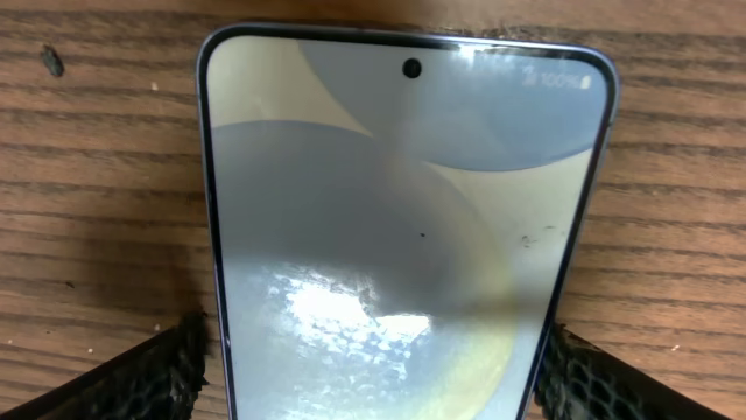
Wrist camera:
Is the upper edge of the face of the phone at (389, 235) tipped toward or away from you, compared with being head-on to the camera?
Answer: toward
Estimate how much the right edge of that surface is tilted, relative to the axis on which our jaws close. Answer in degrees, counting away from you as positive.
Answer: 1
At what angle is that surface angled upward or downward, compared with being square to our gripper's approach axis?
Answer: up by 6°
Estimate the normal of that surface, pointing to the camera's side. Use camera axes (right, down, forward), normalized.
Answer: [0.01, 0.35, -0.94]
